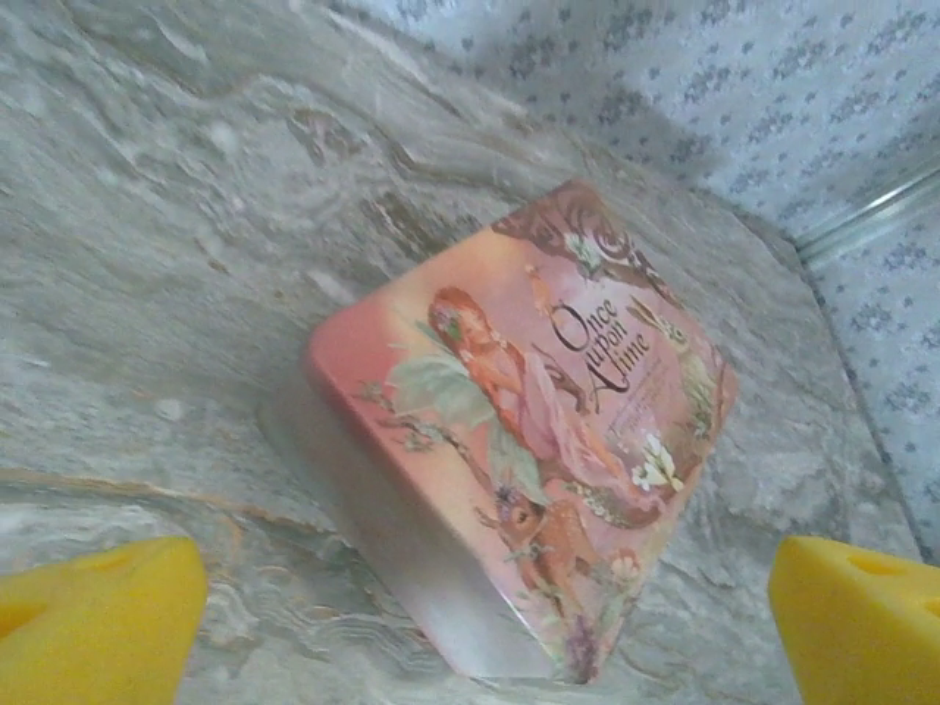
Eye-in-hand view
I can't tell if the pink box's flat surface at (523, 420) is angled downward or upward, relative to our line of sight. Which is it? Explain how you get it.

Normal (right, down, forward): x=0.54, y=-0.41, z=-0.73
Result: Up.

